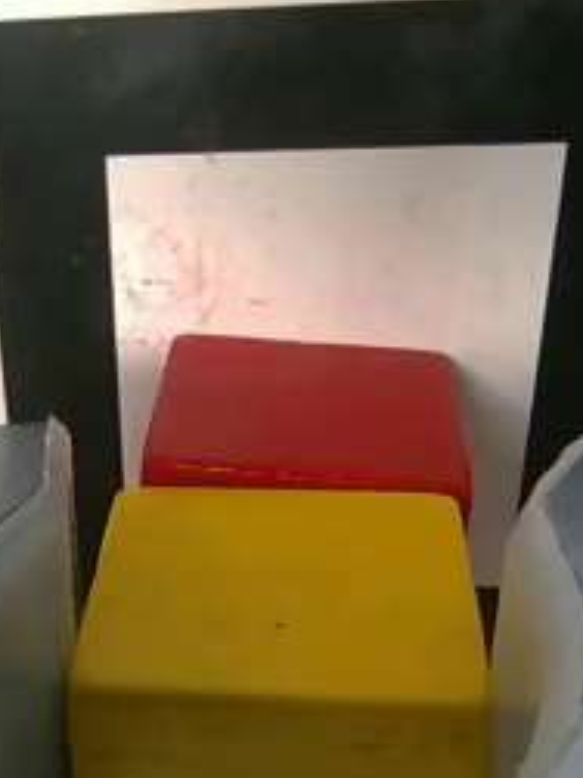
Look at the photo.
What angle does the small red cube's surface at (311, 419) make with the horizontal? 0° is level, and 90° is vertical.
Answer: 88°.
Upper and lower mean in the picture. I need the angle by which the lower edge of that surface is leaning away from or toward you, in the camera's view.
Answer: 63° toward me.
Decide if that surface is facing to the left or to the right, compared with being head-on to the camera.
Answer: To the right.
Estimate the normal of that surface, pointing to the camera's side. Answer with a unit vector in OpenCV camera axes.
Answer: x=0.07, y=-0.90, z=-0.44
